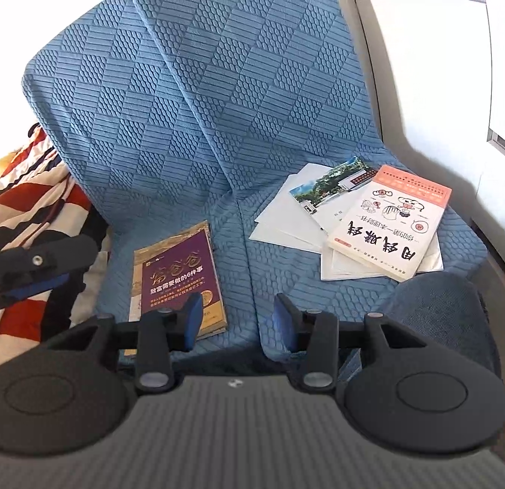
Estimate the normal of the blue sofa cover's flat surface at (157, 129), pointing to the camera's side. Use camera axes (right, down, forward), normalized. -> (-0.01, 0.63, -0.77)
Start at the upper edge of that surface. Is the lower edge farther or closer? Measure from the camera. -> Farther.
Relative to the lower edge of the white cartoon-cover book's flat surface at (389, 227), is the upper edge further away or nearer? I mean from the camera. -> Further away.
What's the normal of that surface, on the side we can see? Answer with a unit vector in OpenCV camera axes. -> (-0.39, -0.61, -0.70)
